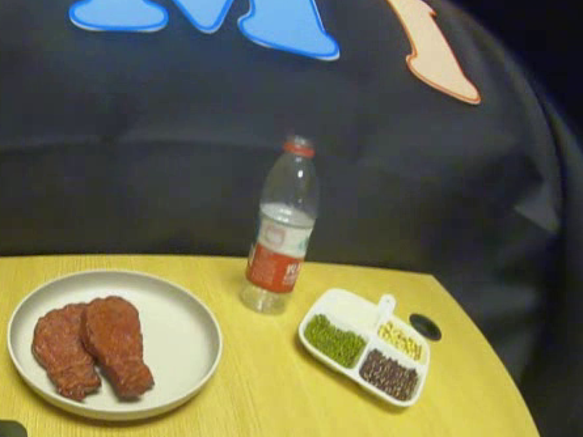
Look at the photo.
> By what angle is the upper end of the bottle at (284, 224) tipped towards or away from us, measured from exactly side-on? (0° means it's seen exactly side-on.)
12° towards us
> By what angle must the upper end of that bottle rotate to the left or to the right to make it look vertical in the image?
Turn it 12° to the left
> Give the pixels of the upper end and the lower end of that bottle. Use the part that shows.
(297, 135) and (261, 312)
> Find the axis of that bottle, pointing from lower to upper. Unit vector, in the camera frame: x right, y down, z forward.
x=0.24, y=-0.95, z=-0.17
